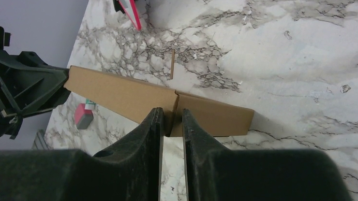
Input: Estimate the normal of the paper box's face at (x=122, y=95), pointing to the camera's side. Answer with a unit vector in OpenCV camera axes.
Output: (-0.63, -0.13, -0.76)
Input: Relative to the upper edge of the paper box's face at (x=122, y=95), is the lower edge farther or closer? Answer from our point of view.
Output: closer
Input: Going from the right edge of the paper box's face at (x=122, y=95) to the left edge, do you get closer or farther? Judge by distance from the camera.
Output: farther
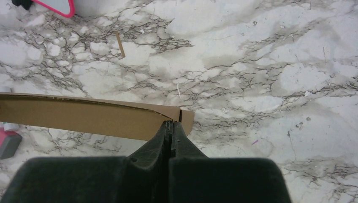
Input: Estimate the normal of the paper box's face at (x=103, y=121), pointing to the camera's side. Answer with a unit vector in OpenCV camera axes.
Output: (-0.18, 0.14, -0.97)
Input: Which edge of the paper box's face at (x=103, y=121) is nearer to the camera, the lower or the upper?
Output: the upper edge
